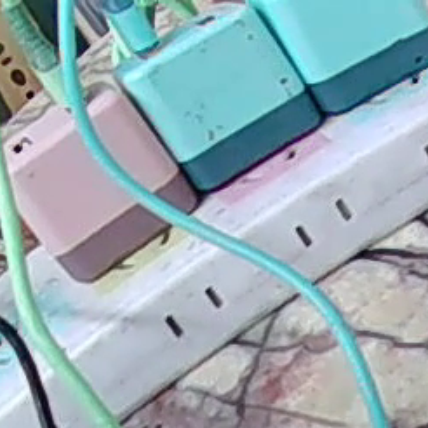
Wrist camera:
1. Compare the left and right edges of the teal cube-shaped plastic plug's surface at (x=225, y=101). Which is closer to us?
the left edge
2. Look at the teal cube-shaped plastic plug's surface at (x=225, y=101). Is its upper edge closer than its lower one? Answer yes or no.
yes
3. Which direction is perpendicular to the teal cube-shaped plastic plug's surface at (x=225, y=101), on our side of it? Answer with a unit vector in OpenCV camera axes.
(0.31, 0.22, -0.92)
